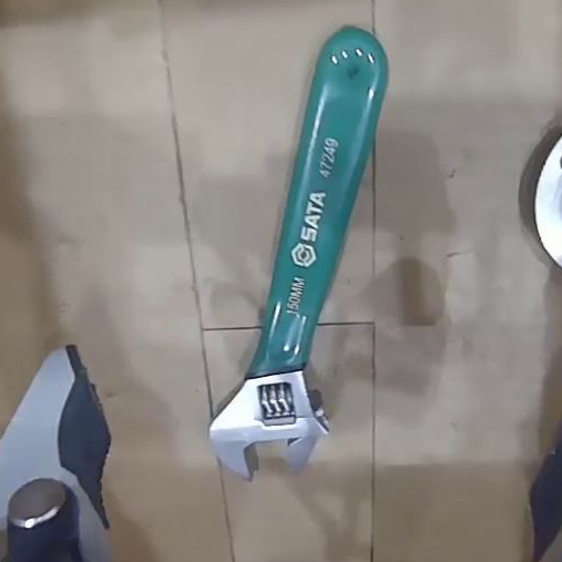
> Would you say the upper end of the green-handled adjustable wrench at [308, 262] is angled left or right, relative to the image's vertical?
right
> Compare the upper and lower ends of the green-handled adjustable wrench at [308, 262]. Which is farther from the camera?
lower
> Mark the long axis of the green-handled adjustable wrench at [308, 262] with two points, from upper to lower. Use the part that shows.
[364, 30] and [255, 480]
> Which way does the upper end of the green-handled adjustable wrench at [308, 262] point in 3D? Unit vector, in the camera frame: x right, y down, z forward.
(0.22, -0.93, -0.28)
